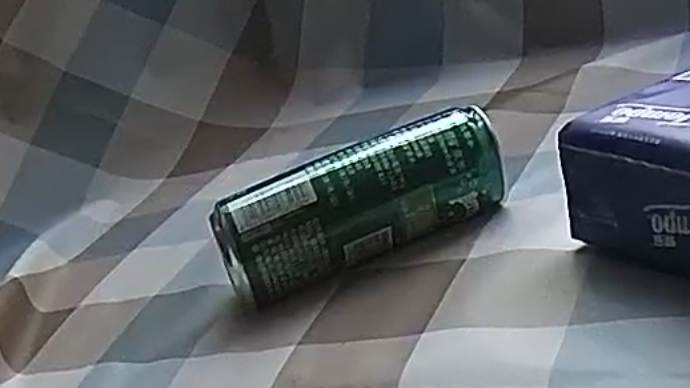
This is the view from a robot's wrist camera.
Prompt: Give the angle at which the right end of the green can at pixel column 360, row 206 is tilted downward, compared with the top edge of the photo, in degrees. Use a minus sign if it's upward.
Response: -24

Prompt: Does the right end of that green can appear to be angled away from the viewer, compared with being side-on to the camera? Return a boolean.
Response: True

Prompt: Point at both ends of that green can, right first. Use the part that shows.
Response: column 498, row 148 and column 226, row 269

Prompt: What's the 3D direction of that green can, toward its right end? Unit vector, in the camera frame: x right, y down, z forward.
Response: (0.91, -0.38, 0.15)

